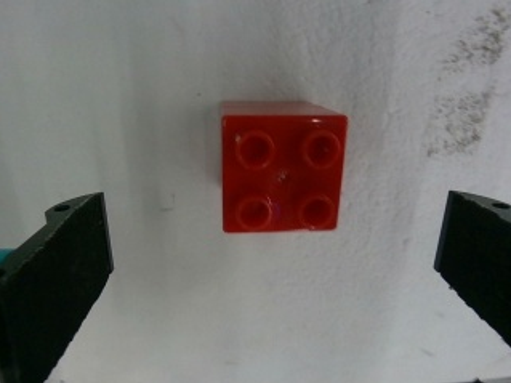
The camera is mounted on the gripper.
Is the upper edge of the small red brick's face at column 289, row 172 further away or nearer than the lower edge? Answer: Nearer
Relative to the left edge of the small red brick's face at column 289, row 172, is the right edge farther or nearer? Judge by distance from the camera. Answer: Farther
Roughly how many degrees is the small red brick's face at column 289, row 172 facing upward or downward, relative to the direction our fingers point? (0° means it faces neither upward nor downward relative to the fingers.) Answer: 2° downward
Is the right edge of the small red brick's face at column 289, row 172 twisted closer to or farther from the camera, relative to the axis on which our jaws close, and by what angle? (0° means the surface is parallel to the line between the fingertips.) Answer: 4° farther from the camera
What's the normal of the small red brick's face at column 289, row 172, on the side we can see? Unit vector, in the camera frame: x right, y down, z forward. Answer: x=0.12, y=0.34, z=-0.93
